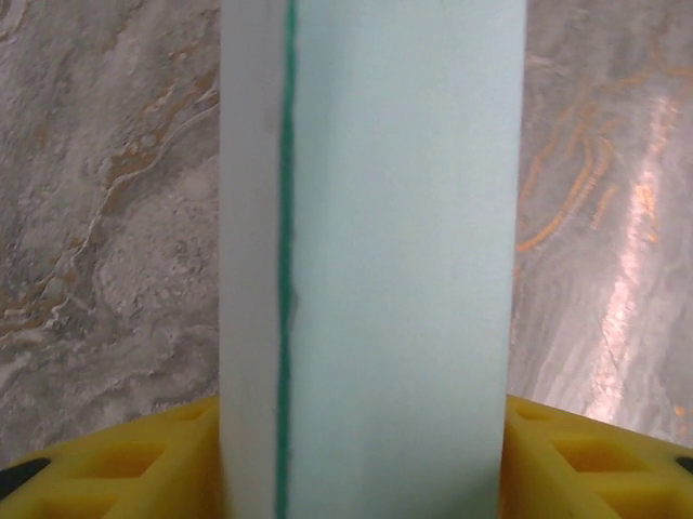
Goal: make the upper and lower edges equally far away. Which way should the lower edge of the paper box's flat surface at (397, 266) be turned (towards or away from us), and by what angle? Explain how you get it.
Normal (right, down, forward): x=0.17, y=0.04, z=-0.98
Result: Turn it towards us by 3°
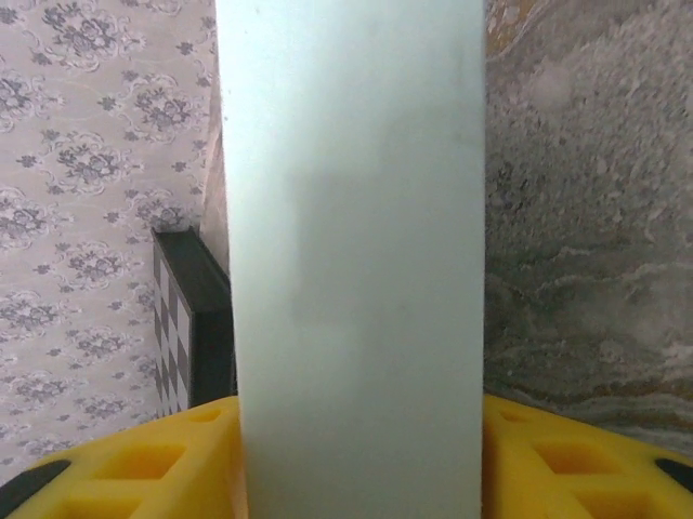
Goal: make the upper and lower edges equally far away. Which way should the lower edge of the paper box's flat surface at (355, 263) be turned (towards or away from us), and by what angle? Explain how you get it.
Normal (right, down, forward): x=-0.05, y=0.12, z=-0.99
Result: Turn it towards us by 7°
